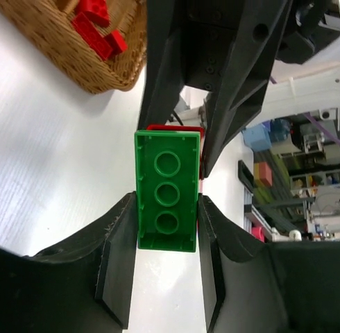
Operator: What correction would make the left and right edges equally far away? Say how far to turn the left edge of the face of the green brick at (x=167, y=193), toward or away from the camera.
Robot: Turn it toward the camera by 10 degrees
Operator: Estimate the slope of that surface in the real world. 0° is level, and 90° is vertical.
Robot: 71 degrees
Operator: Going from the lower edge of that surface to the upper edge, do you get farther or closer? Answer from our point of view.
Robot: Closer
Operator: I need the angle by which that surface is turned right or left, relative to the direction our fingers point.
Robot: Left by 9 degrees
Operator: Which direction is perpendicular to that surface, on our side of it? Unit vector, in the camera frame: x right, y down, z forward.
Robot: x=-0.16, y=0.27, z=-0.95
